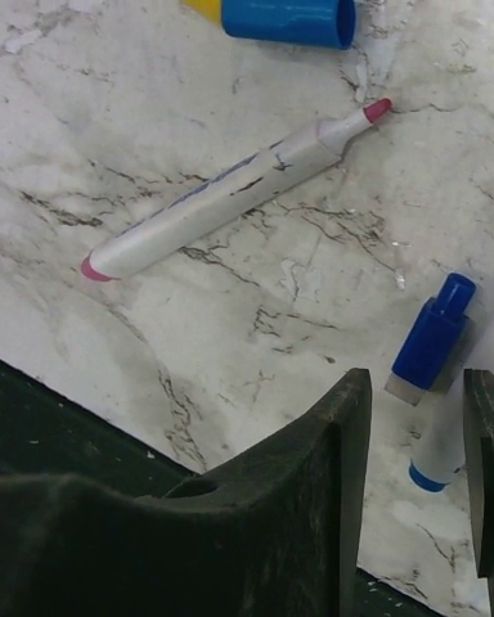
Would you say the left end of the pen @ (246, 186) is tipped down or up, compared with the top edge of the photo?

Down

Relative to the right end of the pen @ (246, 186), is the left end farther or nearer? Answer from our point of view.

Farther

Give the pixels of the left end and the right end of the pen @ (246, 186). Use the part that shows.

(87, 278) and (390, 102)

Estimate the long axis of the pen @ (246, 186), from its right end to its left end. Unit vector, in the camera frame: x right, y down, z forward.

x=-0.74, y=0.39, z=0.55

